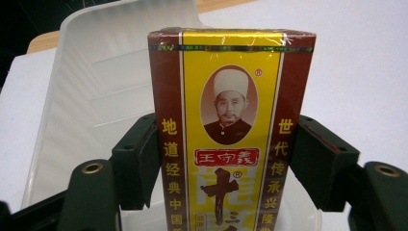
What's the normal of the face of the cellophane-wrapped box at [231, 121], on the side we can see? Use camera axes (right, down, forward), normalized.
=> (0.01, 0.35, -0.94)
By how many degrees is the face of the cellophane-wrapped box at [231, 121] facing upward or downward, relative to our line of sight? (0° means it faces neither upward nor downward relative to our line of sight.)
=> 22° downward
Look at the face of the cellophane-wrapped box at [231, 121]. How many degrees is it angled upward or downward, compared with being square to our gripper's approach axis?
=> 2° downward
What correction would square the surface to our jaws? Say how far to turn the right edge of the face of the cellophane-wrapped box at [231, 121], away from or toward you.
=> Turn it 1° toward me
